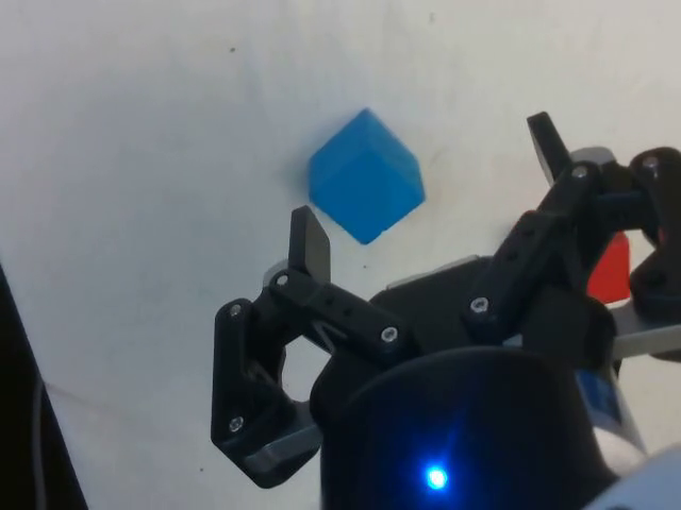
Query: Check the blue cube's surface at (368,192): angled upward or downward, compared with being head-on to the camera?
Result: Down.
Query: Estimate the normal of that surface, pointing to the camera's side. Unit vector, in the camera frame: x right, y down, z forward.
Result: [-0.02, 0.57, -0.82]
